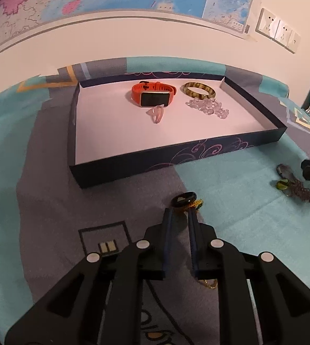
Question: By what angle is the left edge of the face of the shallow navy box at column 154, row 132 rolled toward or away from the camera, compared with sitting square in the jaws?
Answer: 10 deg toward the camera

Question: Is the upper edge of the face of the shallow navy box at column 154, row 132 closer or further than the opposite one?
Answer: Further

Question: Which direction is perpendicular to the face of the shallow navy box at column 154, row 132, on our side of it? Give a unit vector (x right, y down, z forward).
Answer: x=0.08, y=-0.58, z=-0.81

